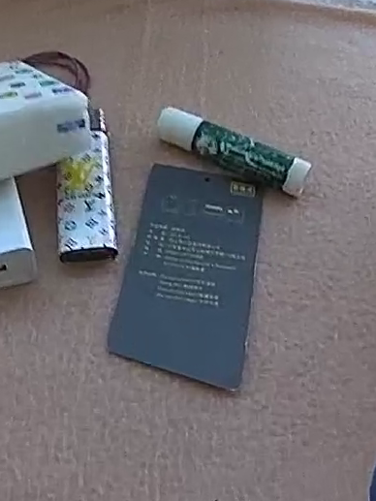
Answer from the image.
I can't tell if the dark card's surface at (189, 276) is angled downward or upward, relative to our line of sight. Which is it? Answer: up
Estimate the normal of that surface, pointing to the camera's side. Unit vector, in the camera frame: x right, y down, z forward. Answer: [0.06, -0.59, -0.80]
